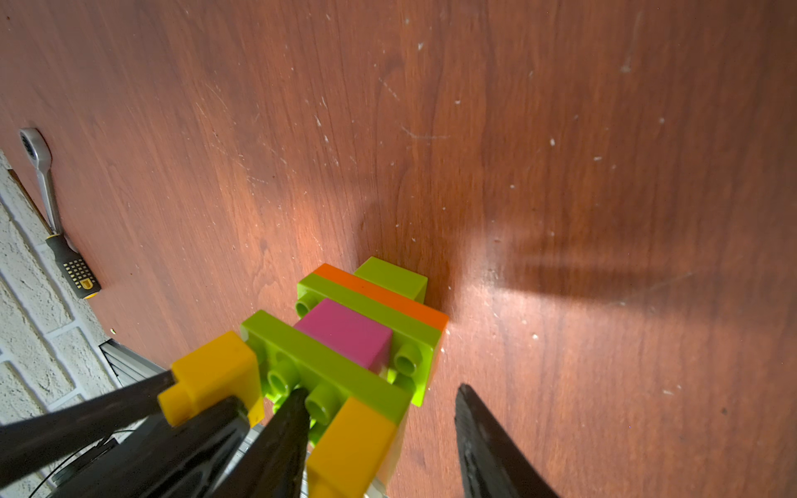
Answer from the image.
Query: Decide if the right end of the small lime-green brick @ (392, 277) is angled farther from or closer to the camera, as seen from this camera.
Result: Closer to the camera.
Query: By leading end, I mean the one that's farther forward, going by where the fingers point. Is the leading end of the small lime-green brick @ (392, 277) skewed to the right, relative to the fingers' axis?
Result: No.
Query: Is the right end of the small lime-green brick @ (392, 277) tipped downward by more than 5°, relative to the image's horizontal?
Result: Yes.
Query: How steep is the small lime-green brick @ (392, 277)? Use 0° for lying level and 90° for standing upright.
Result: 0°.
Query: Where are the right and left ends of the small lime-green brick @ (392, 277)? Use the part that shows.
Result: (427, 292) and (357, 263)
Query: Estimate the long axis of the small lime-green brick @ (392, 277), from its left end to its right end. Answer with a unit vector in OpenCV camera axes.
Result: [0.89, 0.30, -0.33]
